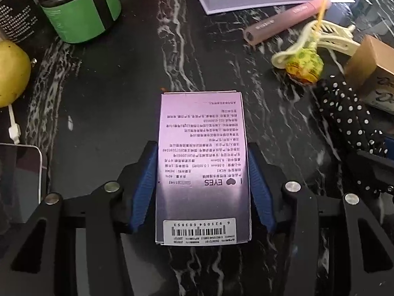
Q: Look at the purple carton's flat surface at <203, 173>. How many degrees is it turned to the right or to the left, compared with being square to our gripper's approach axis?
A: 0°
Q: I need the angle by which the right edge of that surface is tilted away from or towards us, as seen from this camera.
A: Away by 1°
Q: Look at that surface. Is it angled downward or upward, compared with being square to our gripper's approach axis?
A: Up
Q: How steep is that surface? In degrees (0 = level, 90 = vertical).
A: 2°
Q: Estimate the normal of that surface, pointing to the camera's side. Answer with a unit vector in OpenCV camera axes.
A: x=0.00, y=-0.20, z=-0.98
